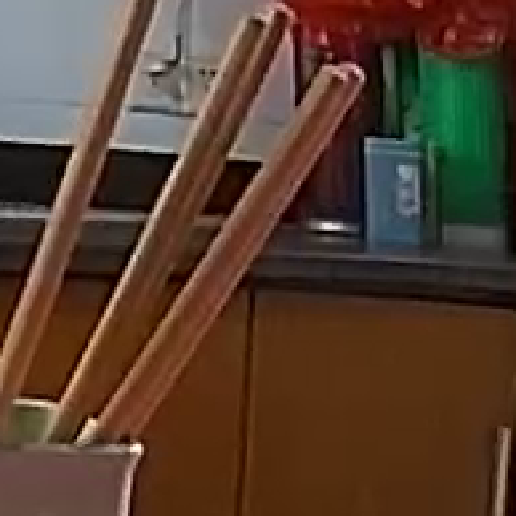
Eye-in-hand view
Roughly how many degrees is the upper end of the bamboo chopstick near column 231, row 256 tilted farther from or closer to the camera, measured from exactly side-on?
10° closer.
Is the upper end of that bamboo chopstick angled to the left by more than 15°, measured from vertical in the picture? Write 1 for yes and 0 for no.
0
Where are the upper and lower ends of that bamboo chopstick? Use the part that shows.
column 351, row 65 and column 105, row 446
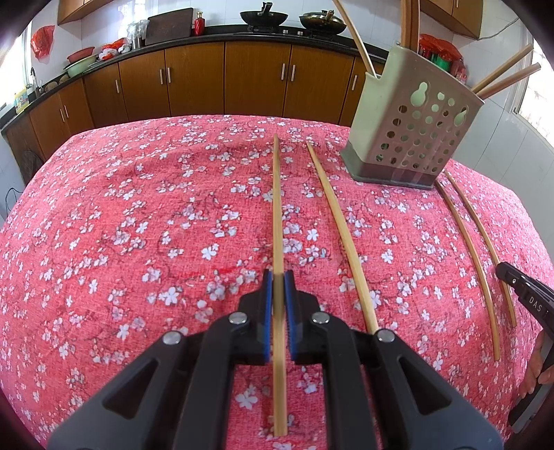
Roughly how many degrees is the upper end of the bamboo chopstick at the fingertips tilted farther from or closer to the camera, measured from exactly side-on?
38° farther.
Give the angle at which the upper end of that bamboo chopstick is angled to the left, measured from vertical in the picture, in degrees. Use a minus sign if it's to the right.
1
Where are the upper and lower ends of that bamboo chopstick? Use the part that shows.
column 275, row 134 and column 280, row 436
